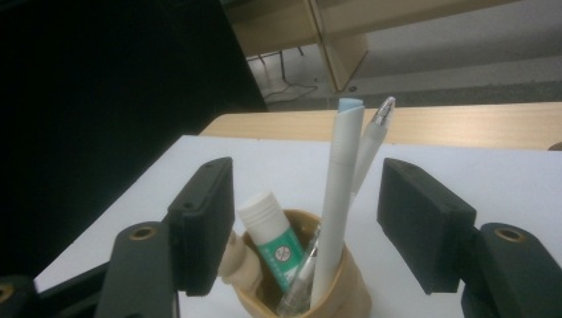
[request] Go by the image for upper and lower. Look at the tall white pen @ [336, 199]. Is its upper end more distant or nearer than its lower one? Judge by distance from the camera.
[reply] Nearer
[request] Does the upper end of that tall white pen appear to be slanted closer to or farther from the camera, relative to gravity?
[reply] Farther from the camera
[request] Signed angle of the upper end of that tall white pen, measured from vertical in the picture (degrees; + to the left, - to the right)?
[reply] -8
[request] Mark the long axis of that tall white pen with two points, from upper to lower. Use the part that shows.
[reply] [350, 99] and [320, 307]
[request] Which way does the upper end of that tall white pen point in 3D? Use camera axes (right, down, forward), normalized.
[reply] [0.06, -0.94, -0.35]
